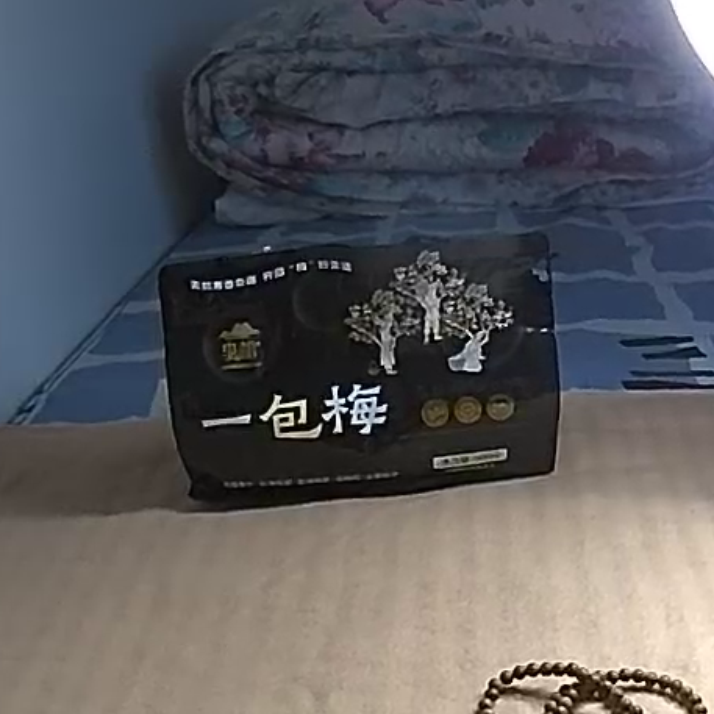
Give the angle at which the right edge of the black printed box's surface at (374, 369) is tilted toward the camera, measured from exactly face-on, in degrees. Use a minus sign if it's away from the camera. -3
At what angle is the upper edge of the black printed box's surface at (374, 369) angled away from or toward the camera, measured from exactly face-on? 8 deg toward.
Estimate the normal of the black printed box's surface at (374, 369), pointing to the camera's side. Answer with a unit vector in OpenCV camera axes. (0.03, 0.12, -0.99)
